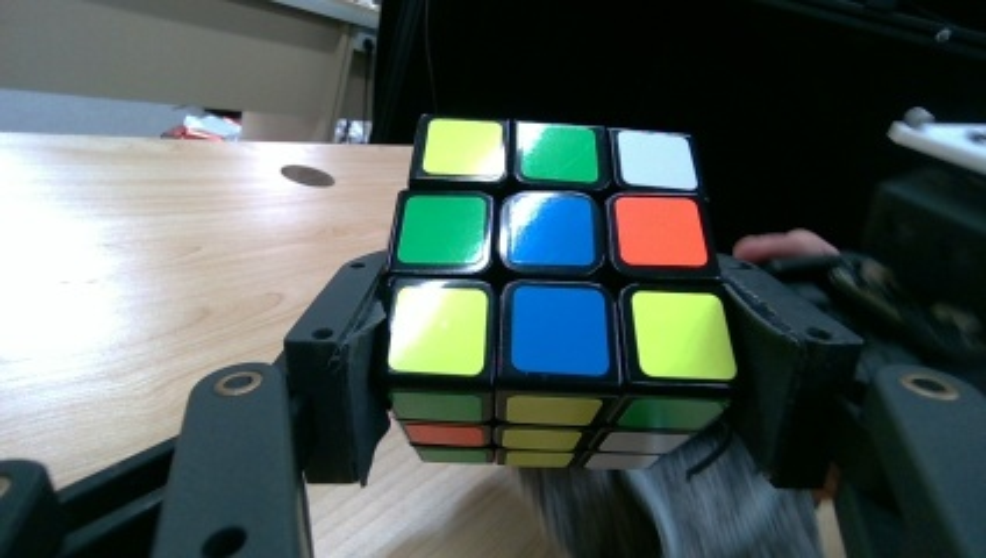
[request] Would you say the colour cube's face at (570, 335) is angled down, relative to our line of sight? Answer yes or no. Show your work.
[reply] Normal (right, down, forward): x=-0.03, y=-0.47, z=-0.88
Result: no
